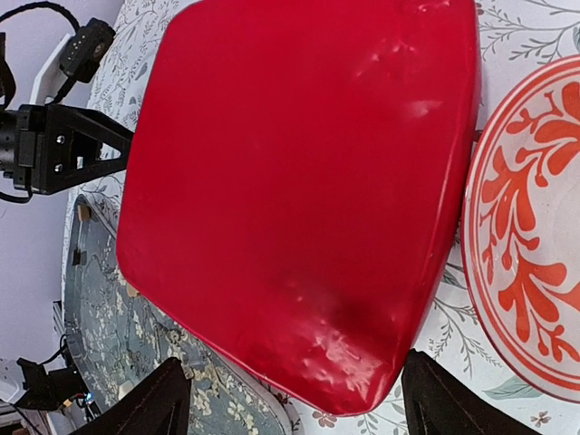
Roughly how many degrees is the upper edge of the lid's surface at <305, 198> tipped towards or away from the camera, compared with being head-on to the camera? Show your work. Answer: Normal (right, down, forward): x=-0.49, y=-0.02, z=-0.87
Result: away from the camera by 5°
